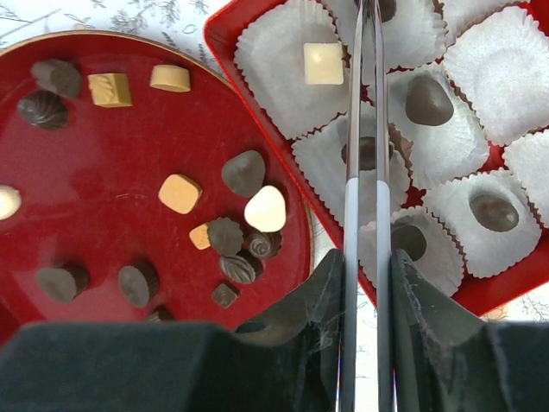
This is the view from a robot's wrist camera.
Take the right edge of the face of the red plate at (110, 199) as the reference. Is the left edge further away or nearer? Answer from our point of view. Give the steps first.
Normal (right, down, forward): [-0.28, 0.20, -0.94]
Result: further away
